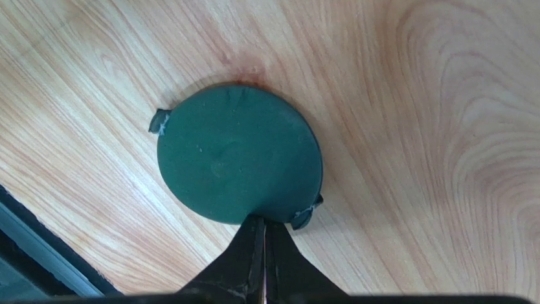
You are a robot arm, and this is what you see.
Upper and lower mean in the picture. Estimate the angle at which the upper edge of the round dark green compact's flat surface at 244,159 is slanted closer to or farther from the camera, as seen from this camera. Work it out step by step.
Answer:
Normal (right, down, forward): x=-0.18, y=0.45, z=-0.88
Result: 29° closer.
